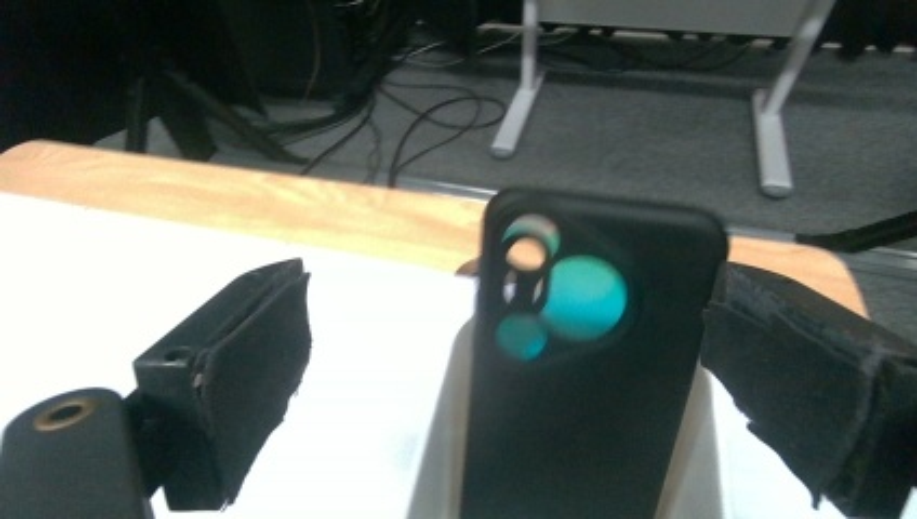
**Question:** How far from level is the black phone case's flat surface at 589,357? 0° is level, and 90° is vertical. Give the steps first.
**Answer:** Normal (right, down, forward): x=-0.16, y=0.33, z=-0.93
Up: x=-0.06, y=-0.66, z=-0.75
Result: 60 deg

